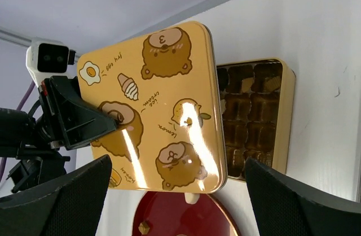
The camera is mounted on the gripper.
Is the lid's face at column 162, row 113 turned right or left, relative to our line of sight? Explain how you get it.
Normal (right, down, forward): (-0.42, 0.07, -0.91)
Result: left
